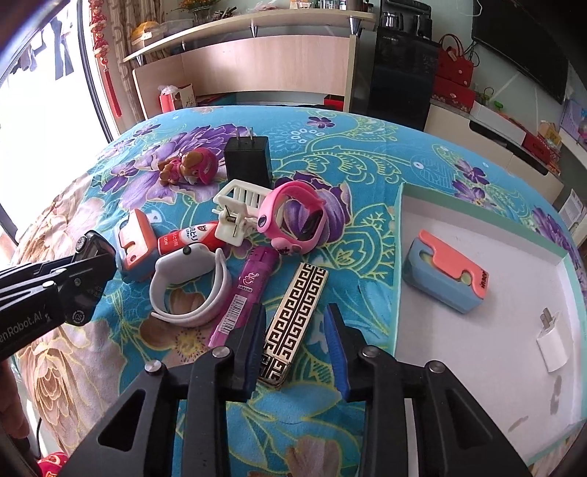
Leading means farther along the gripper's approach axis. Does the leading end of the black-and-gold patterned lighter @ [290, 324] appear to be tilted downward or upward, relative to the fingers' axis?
Upward.

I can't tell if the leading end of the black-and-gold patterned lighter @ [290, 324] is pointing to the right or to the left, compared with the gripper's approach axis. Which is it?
To the right.

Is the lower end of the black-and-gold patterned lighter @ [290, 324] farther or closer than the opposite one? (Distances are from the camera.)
Closer.

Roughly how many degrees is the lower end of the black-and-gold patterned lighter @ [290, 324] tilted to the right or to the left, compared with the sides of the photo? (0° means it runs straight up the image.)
23 degrees to the left.

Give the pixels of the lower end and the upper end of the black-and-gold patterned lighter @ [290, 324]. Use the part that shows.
[264, 383] and [314, 264]

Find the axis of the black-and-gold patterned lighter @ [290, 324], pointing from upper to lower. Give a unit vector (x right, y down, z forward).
[-0.36, 0.70, -0.61]

